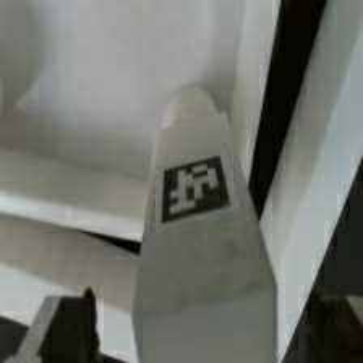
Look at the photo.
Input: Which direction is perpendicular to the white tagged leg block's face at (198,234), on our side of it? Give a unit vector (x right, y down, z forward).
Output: x=-0.15, y=-0.88, z=-0.44
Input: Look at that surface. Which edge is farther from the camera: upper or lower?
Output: The upper edge
